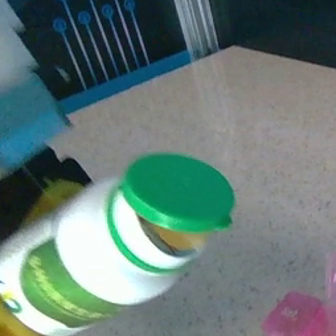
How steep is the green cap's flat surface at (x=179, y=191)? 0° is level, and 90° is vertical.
32 degrees.
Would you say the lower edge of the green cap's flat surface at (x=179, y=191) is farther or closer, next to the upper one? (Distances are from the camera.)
Closer.
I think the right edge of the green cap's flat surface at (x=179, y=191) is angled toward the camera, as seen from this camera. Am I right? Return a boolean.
False
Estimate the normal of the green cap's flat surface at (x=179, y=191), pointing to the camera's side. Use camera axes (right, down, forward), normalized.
x=0.26, y=-0.73, z=-0.63
